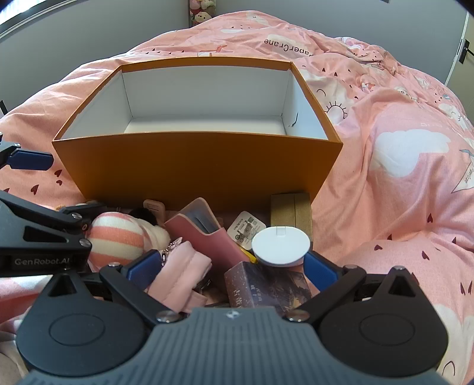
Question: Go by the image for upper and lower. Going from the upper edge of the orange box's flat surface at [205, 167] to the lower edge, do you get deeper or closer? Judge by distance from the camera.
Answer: Deeper.

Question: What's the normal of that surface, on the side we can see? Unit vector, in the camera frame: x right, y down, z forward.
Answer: x=0.01, y=0.78, z=-0.62

